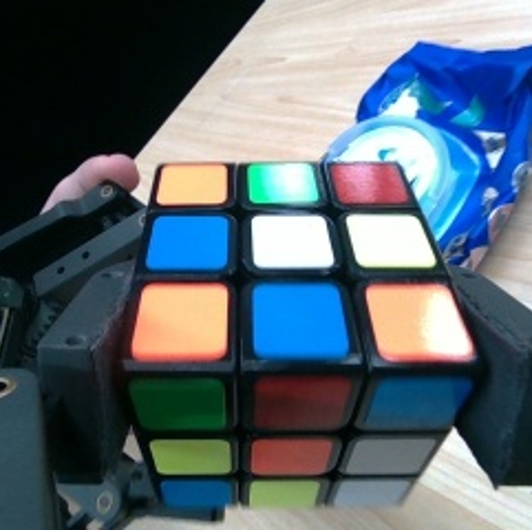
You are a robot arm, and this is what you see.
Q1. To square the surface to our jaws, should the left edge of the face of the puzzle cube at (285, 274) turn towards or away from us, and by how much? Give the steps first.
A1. Normal (right, down, forward): x=0.06, y=-0.68, z=-0.73
Line between the fingertips: x=1.00, y=0.01, z=0.05
Result: turn it away from us by 1°

